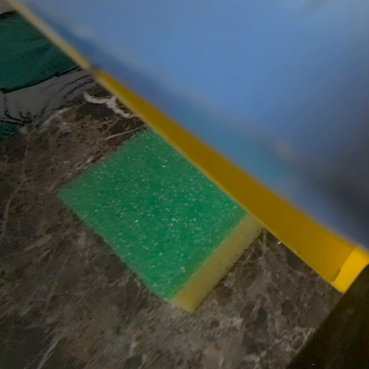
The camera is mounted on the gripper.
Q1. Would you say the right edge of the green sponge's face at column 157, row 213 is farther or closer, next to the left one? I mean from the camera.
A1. closer

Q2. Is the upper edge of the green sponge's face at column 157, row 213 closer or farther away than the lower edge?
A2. farther away

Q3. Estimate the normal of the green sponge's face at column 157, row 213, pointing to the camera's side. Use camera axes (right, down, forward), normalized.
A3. x=-0.61, y=-0.54, z=-0.58

